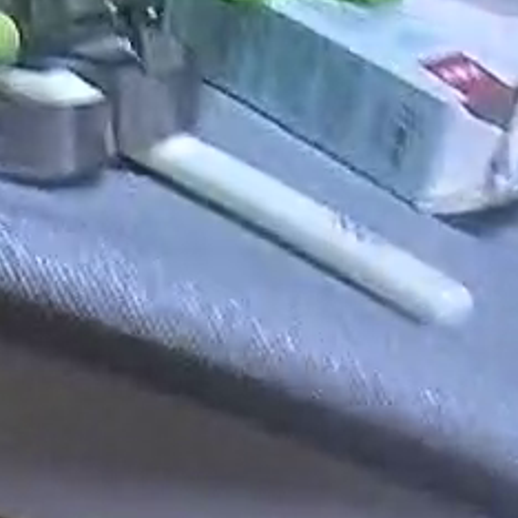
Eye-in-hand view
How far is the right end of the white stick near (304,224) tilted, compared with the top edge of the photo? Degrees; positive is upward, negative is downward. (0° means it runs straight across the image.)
-30

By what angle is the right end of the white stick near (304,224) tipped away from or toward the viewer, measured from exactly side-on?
33° toward the viewer

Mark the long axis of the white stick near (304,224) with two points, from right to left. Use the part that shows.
(465,320) and (139,135)

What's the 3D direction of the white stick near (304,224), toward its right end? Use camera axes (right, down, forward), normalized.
[0.73, 0.40, -0.55]

